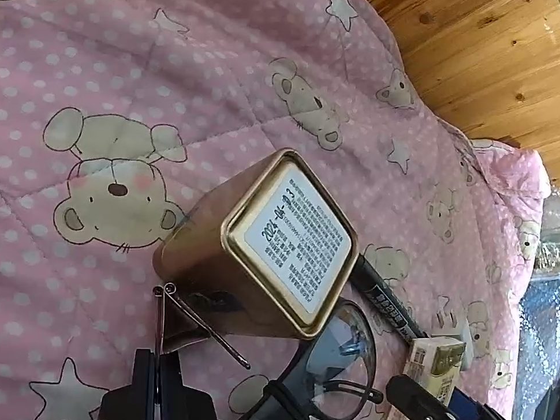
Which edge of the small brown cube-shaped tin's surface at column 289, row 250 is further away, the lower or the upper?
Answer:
Upper.
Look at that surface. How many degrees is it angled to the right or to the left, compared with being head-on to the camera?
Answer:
43 degrees right.
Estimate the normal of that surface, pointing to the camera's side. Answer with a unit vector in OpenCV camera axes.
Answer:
(0.65, -0.23, -0.73)
